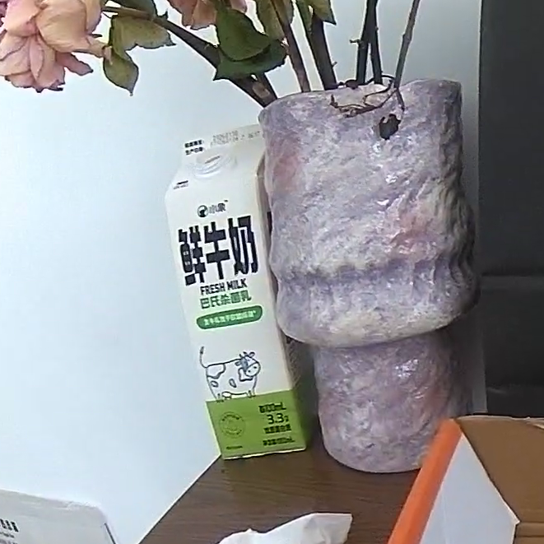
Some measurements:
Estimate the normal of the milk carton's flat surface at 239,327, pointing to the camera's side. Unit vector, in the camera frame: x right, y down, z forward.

(-0.28, 0.21, -0.94)

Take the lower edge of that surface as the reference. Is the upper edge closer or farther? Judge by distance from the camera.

Closer

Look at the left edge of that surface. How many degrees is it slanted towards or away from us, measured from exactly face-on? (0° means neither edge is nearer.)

Away from us by 19 deg

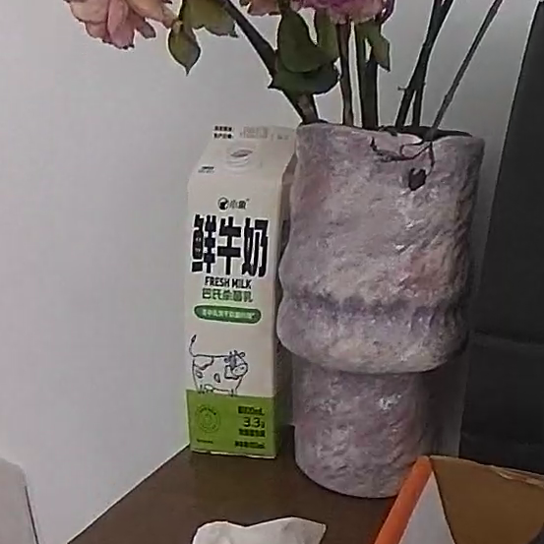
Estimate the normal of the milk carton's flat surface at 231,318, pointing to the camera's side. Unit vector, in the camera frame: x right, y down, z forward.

(-0.25, 0.19, -0.95)

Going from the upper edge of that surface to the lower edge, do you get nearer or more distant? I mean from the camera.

More distant

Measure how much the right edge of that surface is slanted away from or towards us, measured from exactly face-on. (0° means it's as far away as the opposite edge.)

Towards us by 18 deg

